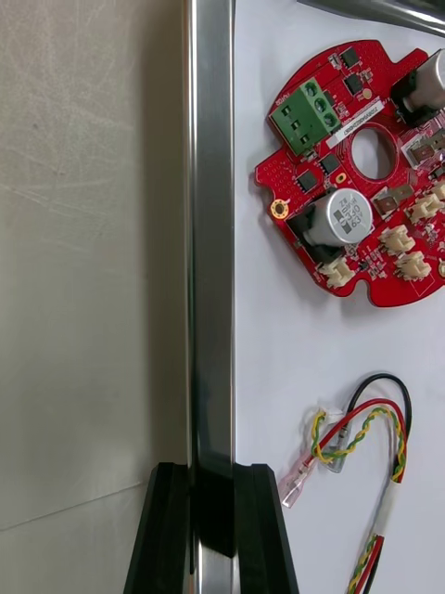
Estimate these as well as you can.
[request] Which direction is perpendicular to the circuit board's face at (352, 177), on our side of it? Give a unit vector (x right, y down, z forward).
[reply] [0.35, 0.05, -0.94]
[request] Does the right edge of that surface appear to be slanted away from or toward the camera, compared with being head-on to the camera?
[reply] away from the camera
